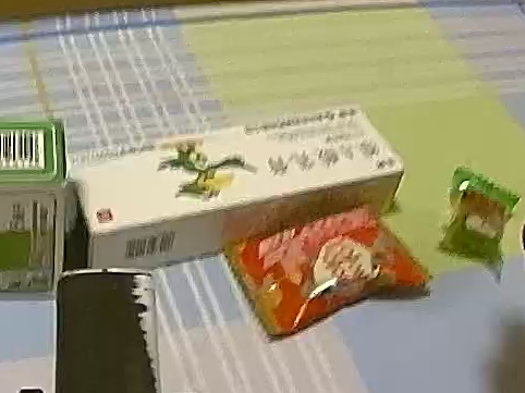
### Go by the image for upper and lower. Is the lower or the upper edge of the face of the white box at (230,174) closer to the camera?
Lower.

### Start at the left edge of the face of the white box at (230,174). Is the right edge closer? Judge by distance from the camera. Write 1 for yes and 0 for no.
0

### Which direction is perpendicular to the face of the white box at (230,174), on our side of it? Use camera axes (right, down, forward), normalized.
(0.21, -0.67, -0.71)

